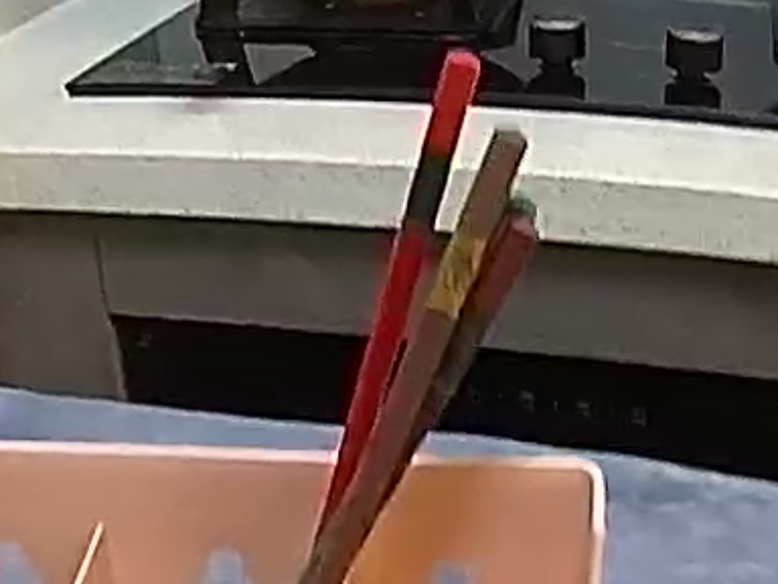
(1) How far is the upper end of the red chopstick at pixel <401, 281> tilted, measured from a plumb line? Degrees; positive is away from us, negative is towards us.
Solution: 7
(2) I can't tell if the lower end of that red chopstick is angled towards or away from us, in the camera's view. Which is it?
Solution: away
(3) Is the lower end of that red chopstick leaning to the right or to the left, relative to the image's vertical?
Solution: left
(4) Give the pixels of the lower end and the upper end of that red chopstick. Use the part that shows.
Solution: <333, 513> and <467, 49>
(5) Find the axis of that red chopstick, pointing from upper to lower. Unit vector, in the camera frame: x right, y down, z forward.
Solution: [-0.26, 0.91, 0.34]
